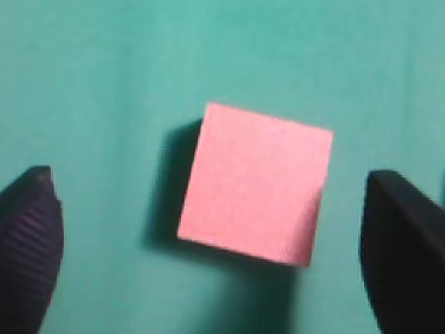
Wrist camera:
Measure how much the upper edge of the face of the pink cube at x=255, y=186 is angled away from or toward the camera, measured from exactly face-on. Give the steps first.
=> Normal (right, down, forward): x=0.01, y=0.04, z=-1.00
Result: toward the camera by 4°
